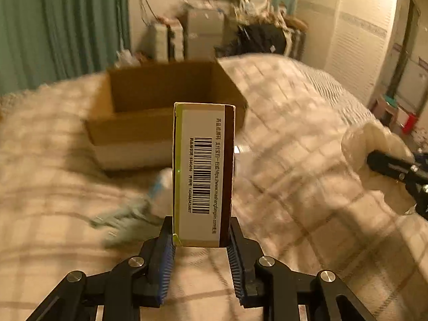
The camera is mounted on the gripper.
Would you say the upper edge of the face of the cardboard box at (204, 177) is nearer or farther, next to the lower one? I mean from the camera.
Nearer
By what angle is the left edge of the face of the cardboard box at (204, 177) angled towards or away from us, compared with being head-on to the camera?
0°
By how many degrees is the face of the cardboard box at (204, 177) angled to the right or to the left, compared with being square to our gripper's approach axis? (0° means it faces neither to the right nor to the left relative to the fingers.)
Left by 2°
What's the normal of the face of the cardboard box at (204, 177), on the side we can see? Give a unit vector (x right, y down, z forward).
(0.04, 0.08, -1.00)
